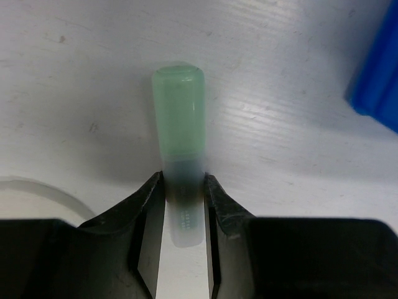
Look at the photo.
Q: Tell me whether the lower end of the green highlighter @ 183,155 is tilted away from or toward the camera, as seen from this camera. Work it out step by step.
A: Ends: lower 189,246; upper 177,65
Axis, upper to lower (right, down, forward): (0.02, 0.86, 0.50)
Result: away from the camera
